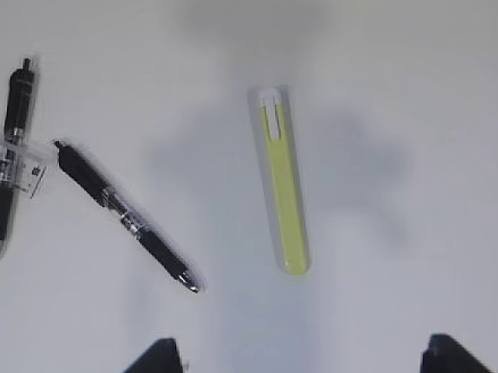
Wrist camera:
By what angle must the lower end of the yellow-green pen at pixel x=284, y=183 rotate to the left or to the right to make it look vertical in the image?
turn it 9° to the left
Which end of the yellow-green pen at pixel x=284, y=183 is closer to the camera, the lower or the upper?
the lower end
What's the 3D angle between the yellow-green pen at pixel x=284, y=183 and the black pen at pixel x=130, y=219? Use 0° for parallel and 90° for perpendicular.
38°
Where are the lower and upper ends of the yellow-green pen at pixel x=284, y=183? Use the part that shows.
x=299, y=274 and x=269, y=88
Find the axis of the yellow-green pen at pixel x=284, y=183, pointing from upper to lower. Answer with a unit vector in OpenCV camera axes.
(0.15, 0.98, -0.15)
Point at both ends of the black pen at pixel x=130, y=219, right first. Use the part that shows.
x=200, y=289 and x=53, y=143
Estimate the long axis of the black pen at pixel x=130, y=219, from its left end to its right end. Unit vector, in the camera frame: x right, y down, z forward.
(0.70, 0.67, -0.26)
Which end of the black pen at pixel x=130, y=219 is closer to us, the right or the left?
the right end
